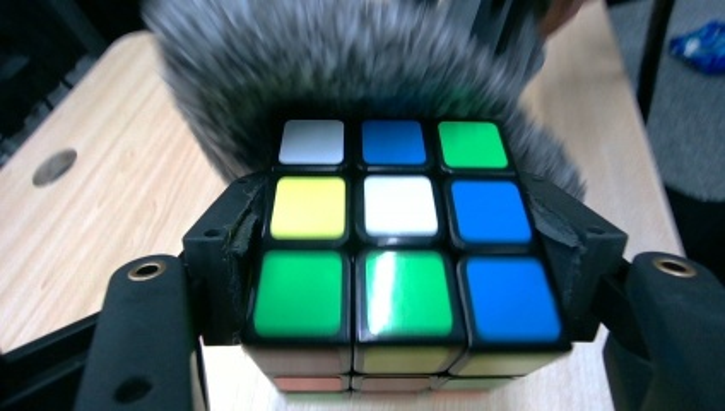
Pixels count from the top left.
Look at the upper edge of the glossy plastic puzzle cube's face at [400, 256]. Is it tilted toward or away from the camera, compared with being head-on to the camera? Away.
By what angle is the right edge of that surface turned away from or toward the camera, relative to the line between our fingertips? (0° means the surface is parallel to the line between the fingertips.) 0°.
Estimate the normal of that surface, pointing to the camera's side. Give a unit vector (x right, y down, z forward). [0.00, -0.59, -0.81]
